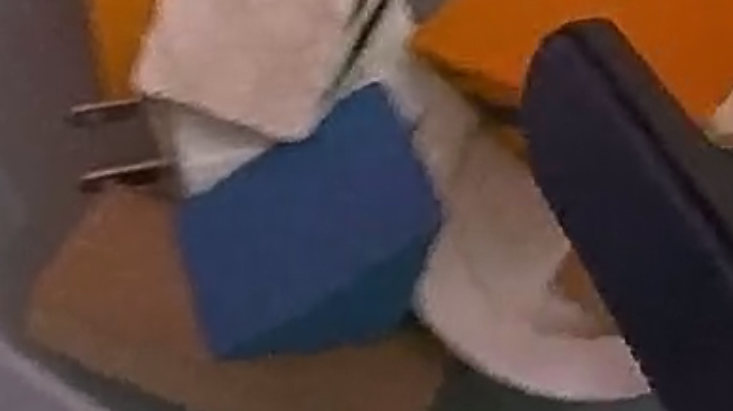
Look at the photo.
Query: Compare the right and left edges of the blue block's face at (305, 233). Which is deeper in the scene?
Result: Left.
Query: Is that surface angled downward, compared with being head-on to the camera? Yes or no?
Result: No.
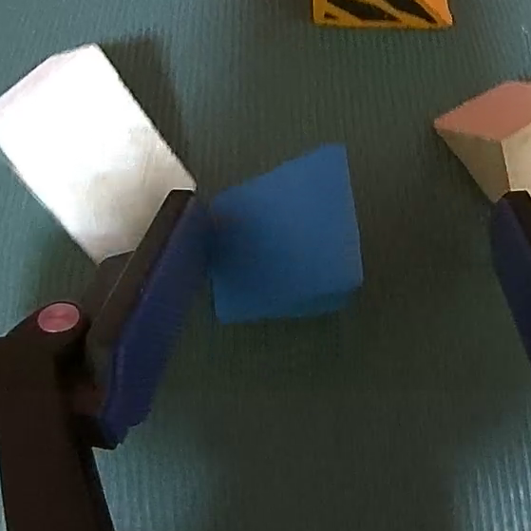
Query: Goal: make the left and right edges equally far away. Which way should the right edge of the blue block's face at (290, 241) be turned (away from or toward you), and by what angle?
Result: Turn it 22 degrees away from me.
